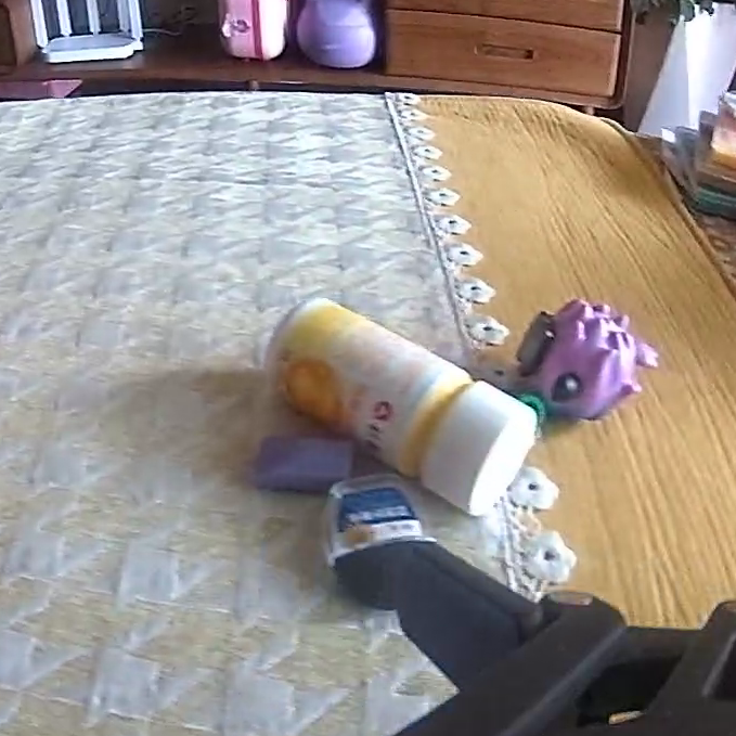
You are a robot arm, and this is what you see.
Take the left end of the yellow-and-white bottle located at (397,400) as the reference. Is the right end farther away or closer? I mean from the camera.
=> closer
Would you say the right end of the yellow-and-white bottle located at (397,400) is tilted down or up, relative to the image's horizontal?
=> down
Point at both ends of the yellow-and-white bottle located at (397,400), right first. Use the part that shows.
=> (517,474) and (276,328)
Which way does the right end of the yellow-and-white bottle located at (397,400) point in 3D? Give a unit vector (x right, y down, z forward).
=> (0.78, 0.45, -0.45)
